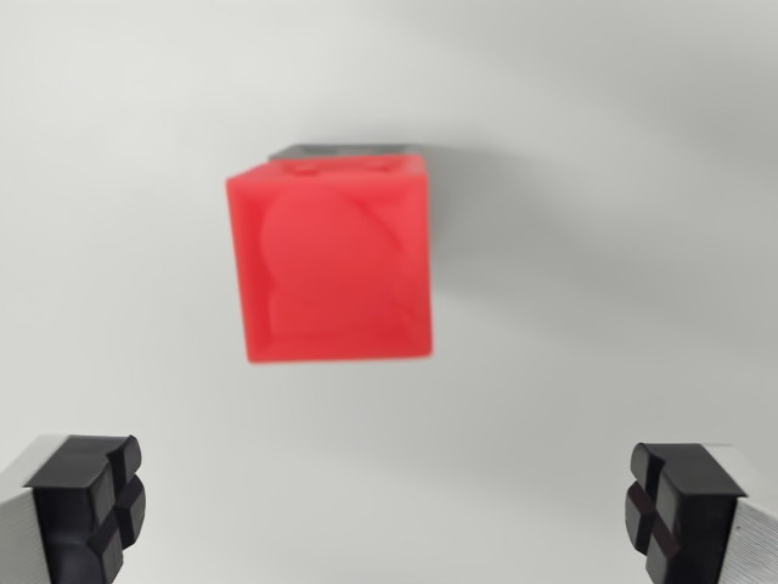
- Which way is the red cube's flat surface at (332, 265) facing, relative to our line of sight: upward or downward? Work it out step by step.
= Normal (right, down, forward): x=-0.02, y=0.28, z=-0.96
Result: down
